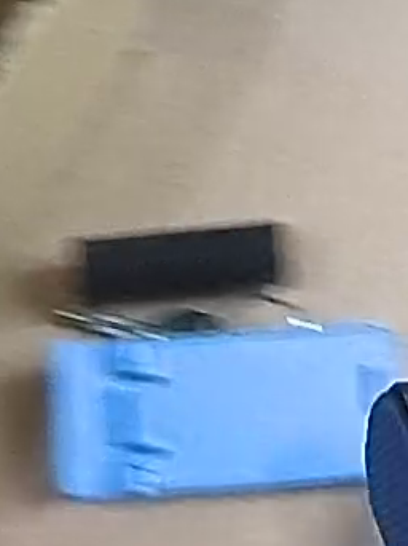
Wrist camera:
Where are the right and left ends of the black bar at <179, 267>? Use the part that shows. <290, 255> and <68, 278>
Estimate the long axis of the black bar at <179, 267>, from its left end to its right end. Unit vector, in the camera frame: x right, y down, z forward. (0.99, -0.10, 0.08)
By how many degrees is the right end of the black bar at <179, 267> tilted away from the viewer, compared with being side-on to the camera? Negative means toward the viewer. 3
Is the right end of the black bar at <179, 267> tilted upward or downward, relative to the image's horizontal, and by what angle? 6° upward
